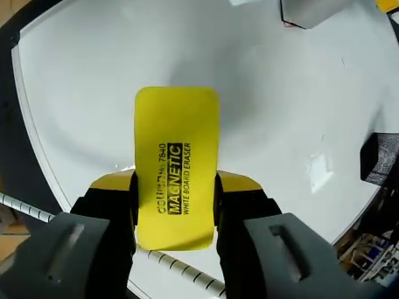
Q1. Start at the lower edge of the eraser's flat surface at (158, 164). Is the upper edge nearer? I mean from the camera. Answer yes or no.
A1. yes

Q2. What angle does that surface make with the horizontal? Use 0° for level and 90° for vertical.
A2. 6°

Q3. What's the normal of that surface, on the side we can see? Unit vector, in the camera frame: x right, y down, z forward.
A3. [0.15, 0.10, -0.98]

